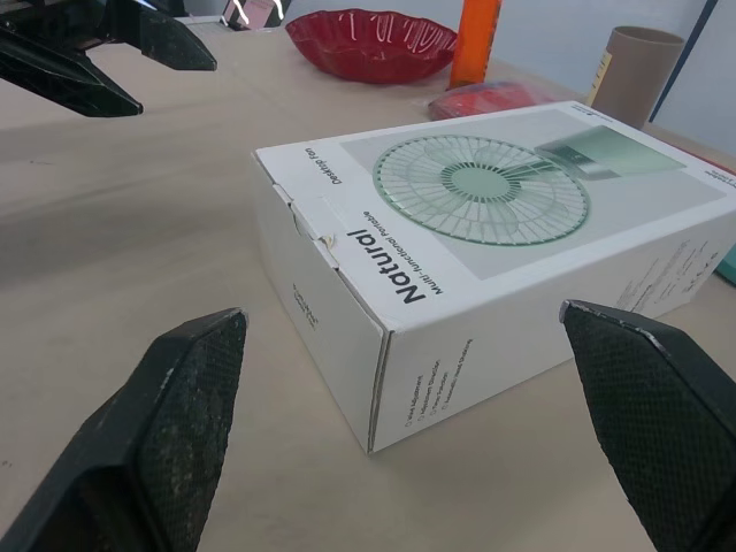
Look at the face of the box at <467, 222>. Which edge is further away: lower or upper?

Upper.

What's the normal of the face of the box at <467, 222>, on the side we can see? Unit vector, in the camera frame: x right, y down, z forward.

(0.04, -0.75, -0.66)

